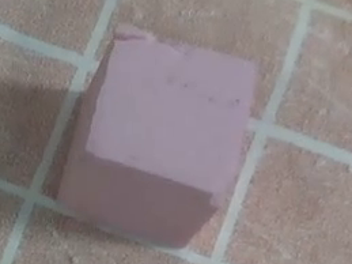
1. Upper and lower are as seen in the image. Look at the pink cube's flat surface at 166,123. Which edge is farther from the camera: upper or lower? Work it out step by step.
Normal (right, down, forward): [0.29, -0.44, -0.85]
Result: upper
